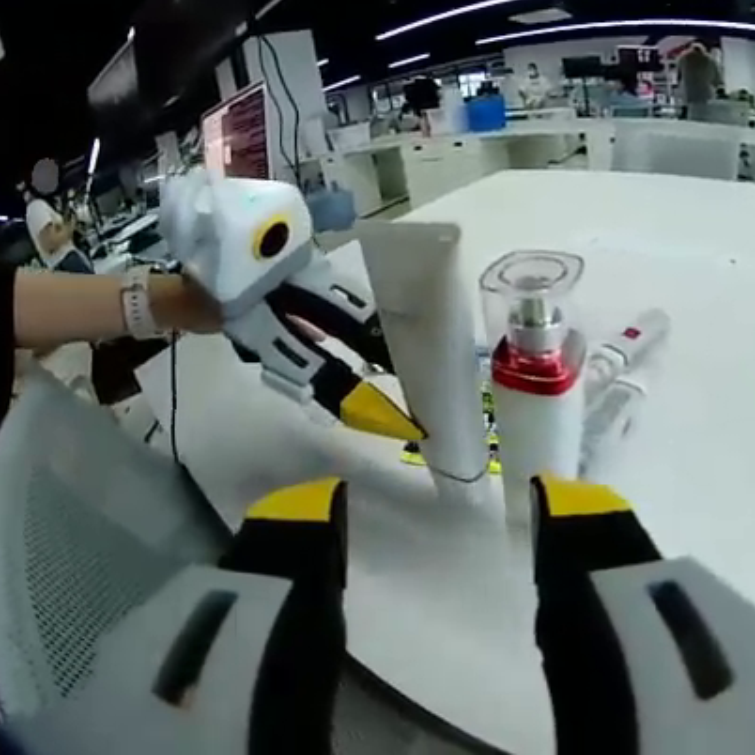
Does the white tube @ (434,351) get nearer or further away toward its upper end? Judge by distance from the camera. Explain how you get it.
Ends: upper (399,211); lower (470,489)
Axis, lower to upper (right, down, forward): (-0.28, -0.81, -0.51)
Result: Nearer
